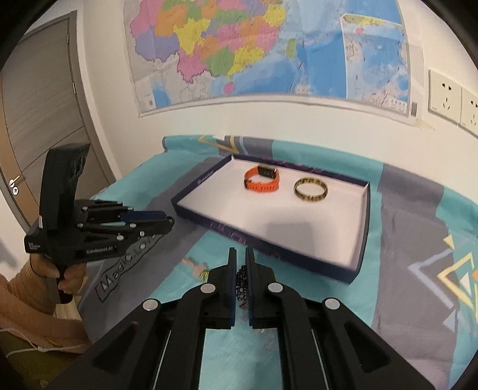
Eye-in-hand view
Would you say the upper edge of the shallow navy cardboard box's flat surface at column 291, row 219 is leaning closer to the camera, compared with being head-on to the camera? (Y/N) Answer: N
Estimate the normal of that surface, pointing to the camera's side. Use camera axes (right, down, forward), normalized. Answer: [-0.15, -0.78, -0.60]
